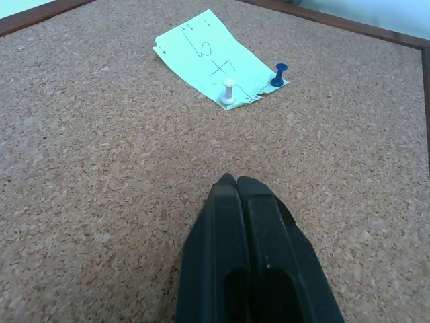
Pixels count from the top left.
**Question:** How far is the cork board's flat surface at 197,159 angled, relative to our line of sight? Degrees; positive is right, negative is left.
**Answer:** 3

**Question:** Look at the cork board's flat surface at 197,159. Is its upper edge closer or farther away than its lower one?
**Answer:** Farther away.

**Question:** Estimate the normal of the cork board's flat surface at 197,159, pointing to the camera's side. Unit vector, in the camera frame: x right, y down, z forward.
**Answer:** x=0.09, y=-0.64, z=-0.76

